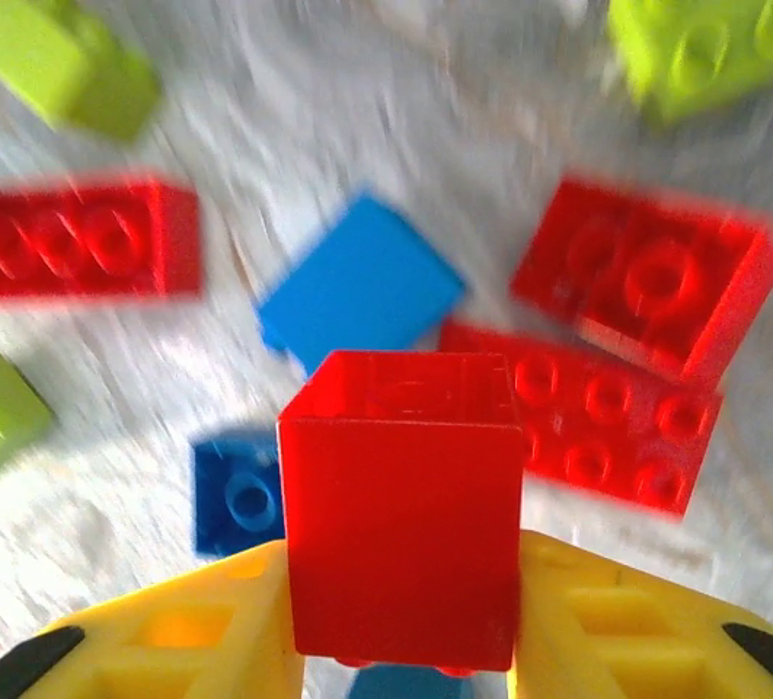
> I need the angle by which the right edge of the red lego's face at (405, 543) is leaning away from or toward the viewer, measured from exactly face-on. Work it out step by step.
Normal (right, down, forward): x=-0.12, y=0.26, z=-0.96
Result: 6 degrees toward
